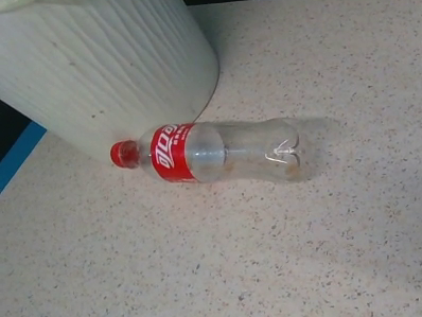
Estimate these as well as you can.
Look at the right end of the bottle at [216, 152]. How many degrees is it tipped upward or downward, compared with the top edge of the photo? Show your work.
Ends: right [310, 150]; left [111, 156]
Result: Up by 2 deg.
